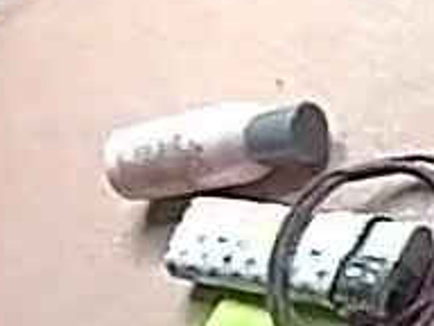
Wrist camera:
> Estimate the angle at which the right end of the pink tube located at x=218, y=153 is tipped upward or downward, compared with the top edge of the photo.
up by 8°
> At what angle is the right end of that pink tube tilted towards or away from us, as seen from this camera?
towards by 41°
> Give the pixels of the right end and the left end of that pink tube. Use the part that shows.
x=334, y=137 and x=103, y=170
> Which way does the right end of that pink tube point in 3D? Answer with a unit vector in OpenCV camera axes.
[0.75, -0.09, -0.66]
